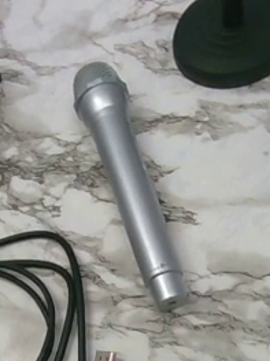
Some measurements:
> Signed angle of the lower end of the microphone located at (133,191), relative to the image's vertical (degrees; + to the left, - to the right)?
-19
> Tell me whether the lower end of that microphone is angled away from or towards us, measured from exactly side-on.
towards us
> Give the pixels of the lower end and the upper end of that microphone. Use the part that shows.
(174,308) and (88,64)
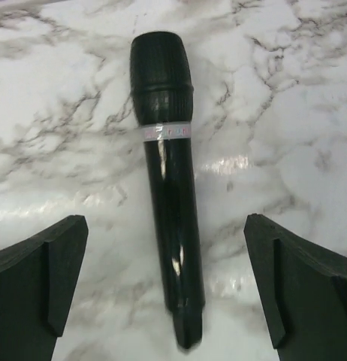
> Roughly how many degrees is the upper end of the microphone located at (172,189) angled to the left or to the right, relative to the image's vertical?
6° to the left
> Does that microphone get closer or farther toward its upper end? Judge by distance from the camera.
closer
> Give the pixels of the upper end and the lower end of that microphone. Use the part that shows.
(155,31) and (189,349)
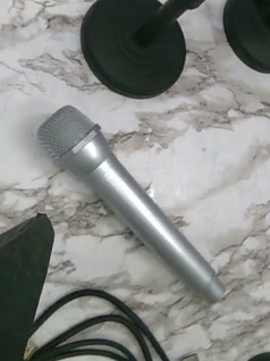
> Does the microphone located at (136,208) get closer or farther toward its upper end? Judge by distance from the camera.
closer
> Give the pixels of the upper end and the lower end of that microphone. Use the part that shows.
(50,116) and (220,299)
